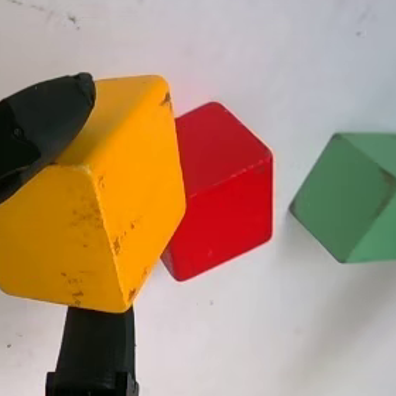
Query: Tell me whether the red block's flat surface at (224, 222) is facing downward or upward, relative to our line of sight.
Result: Down
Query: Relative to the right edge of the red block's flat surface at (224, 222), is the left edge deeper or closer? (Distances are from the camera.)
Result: Closer
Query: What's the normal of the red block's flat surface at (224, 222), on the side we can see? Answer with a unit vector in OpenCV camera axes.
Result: (0.49, 0.58, -0.65)
